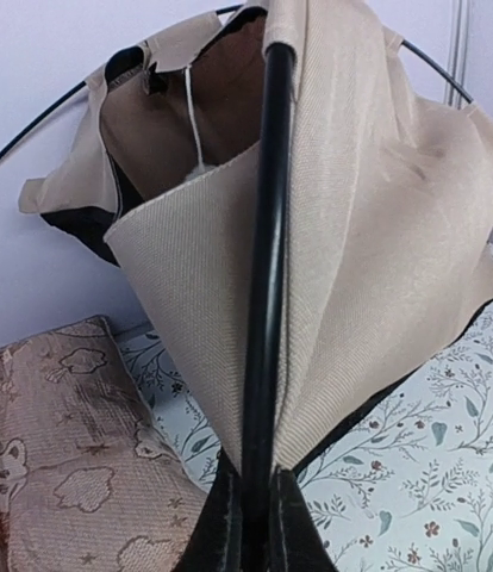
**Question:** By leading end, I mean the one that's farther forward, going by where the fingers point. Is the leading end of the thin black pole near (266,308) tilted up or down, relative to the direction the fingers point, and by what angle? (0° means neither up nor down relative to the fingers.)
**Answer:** Up by 59 deg

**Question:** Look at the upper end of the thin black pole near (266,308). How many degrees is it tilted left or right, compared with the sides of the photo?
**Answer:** Right by 4 deg

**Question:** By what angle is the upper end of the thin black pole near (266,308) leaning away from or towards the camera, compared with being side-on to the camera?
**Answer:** Away by 3 deg

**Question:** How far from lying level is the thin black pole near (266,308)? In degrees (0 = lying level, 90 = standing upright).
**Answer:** 47 deg

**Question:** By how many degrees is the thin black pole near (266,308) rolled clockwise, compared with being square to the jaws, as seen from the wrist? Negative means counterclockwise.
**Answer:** 5

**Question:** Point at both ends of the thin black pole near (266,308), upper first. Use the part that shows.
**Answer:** (281,44) and (247,571)

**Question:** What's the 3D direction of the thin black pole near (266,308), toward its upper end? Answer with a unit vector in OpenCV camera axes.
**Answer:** (0.07, -0.99, 0.09)

